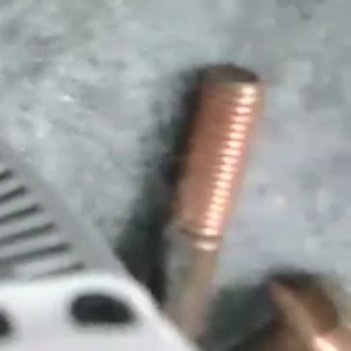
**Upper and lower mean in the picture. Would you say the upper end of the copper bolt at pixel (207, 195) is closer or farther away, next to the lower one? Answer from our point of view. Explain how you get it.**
Ends: upper (235, 65); lower (176, 331)
Axis, lower to upper (right, down, forward): [0.19, -0.78, -0.60]
Result: closer

